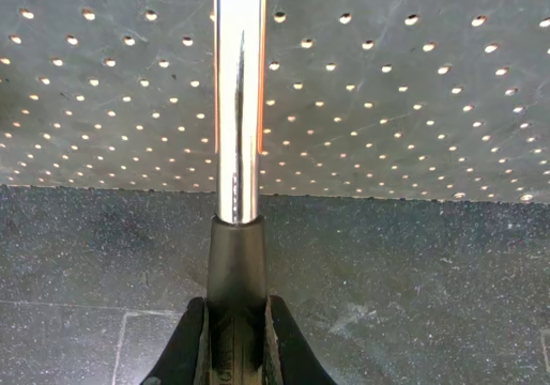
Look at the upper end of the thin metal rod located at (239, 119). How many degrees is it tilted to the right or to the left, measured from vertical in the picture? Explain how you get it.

Ends: upper (241, 0); lower (238, 224)
Result: Right by 1°.

